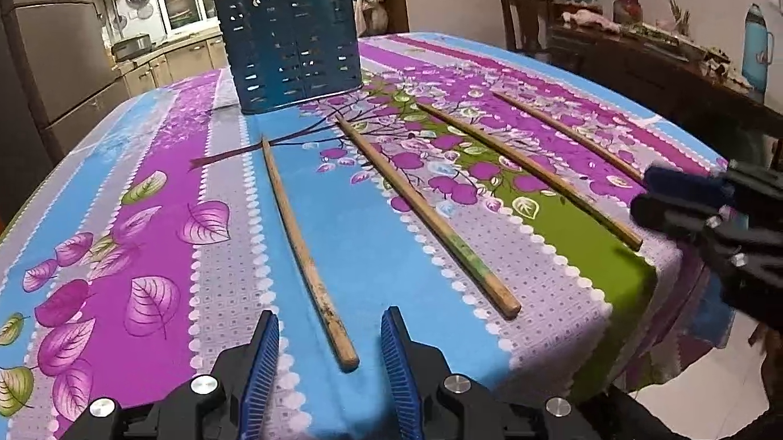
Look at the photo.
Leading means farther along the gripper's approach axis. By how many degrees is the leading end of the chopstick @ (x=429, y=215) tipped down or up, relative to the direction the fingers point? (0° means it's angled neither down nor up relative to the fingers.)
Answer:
up by 20 degrees
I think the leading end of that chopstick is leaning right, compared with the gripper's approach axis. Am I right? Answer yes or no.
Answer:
no
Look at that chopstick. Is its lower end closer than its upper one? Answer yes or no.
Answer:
yes
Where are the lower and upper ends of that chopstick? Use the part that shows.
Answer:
(x=515, y=316) and (x=336, y=119)
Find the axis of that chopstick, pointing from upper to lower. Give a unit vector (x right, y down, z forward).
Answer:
x=0.41, y=0.54, z=-0.73
